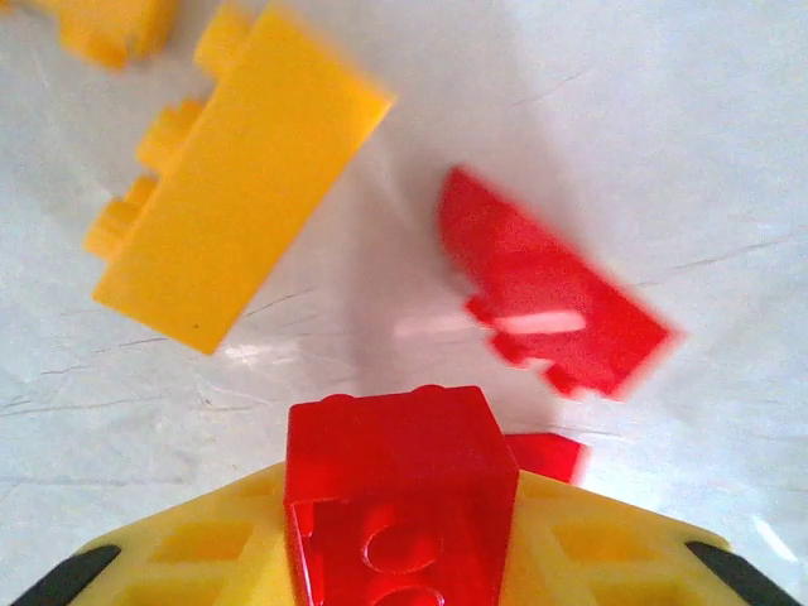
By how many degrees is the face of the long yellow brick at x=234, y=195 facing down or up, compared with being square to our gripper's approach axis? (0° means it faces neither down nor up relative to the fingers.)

Down by 1 degree

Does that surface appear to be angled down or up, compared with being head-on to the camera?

Down

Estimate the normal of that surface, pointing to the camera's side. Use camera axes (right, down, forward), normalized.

(0.20, 0.44, -0.88)

